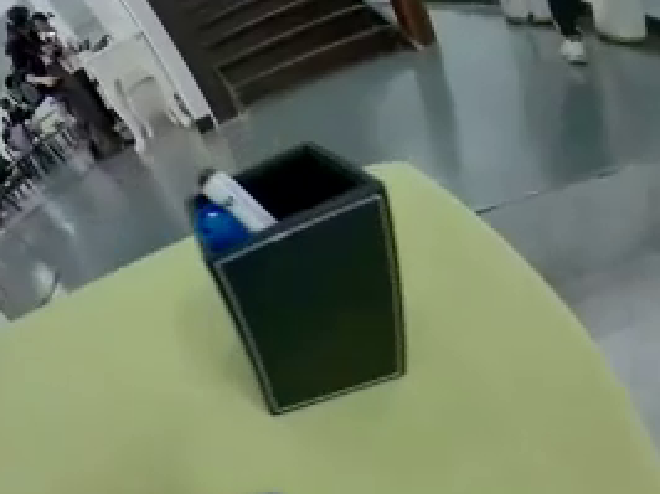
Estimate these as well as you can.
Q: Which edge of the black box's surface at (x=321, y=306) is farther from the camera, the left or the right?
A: Right
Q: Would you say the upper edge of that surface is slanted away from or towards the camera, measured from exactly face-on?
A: Towards
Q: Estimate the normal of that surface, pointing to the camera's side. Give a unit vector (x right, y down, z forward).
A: [0.35, 0.43, -0.83]
